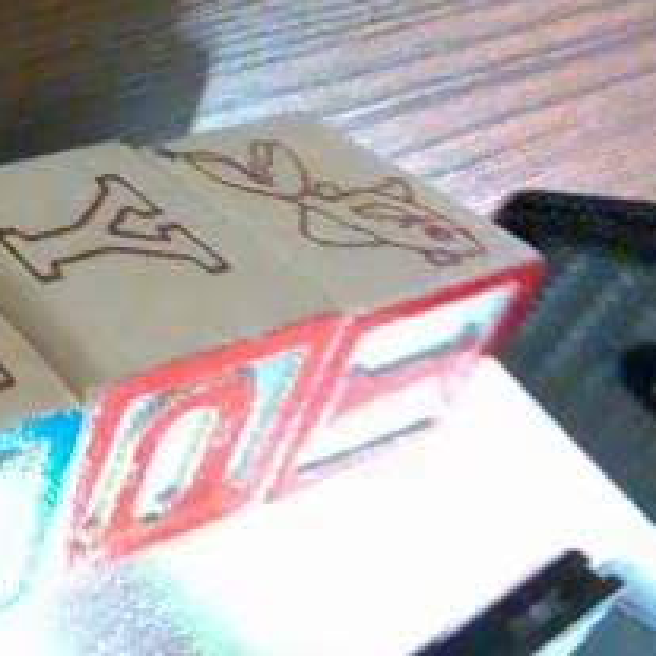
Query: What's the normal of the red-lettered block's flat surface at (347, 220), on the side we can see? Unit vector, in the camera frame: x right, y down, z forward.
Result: x=0.36, y=-0.74, z=-0.57
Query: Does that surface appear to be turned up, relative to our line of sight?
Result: Yes.
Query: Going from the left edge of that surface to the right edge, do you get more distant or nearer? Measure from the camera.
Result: More distant.
